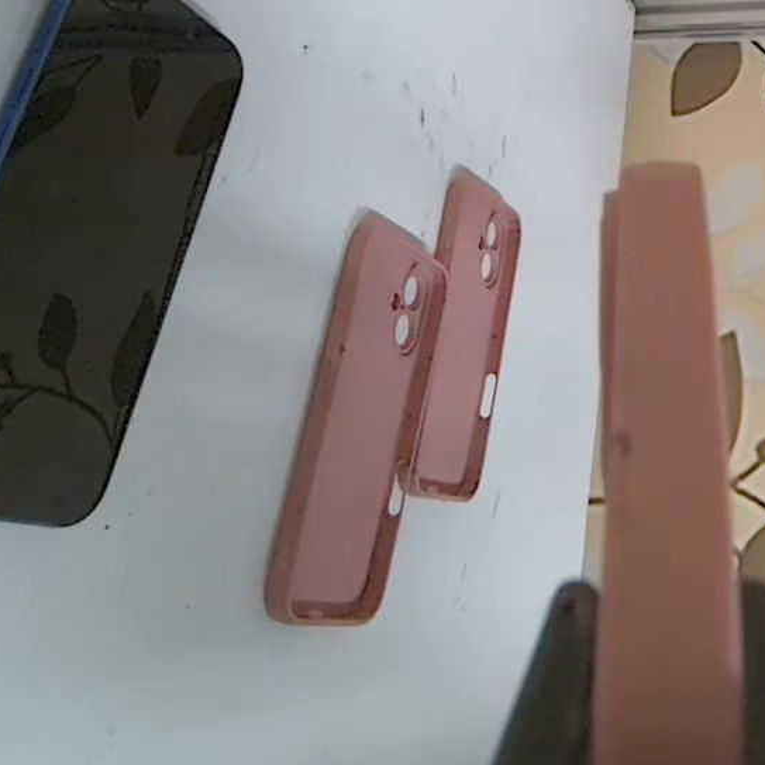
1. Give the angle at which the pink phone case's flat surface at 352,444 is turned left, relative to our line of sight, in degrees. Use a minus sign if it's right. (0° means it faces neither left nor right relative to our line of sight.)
-59
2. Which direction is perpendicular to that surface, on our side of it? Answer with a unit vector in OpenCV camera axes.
[0.87, 0.10, -0.49]
